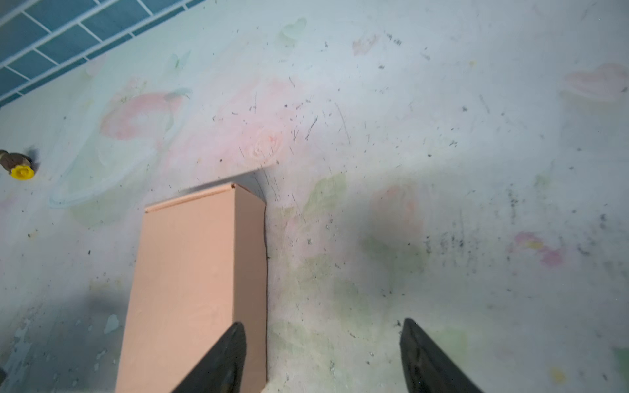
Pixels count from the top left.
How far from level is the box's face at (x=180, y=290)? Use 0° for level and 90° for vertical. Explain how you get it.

Normal (right, down, forward): [-0.31, -0.34, -0.89]
Up: [-0.31, -0.34, -0.89]
Result: 0 degrees

